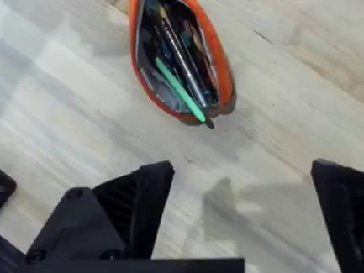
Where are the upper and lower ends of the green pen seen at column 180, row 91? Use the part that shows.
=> column 155, row 58 and column 204, row 121
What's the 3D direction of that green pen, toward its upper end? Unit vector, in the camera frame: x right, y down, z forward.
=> x=-0.54, y=-0.74, z=0.40
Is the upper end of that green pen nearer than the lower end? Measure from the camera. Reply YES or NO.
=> NO
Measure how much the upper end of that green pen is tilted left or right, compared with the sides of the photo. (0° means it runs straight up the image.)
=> left by 38°
